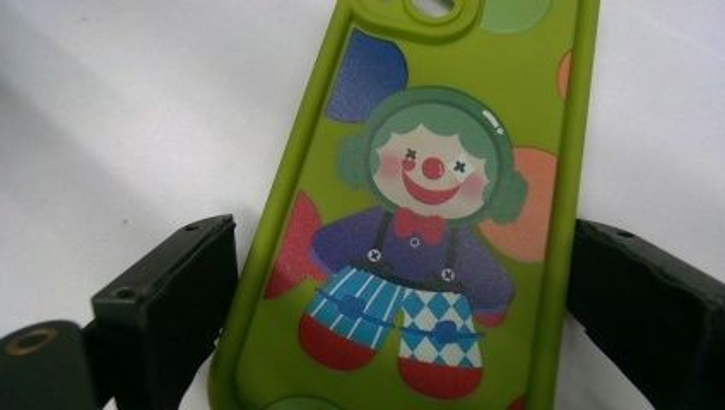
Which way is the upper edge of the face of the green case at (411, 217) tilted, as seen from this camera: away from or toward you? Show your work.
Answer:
Normal (right, down, forward): x=-0.02, y=-0.28, z=-0.96
Result: Away
